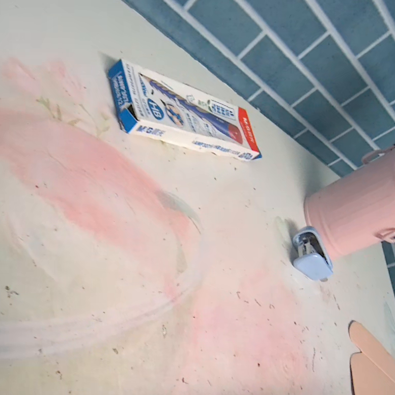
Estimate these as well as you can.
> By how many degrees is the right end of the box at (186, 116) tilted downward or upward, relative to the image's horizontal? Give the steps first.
Ends: right (265, 146); left (105, 87)
Result: 20 deg downward
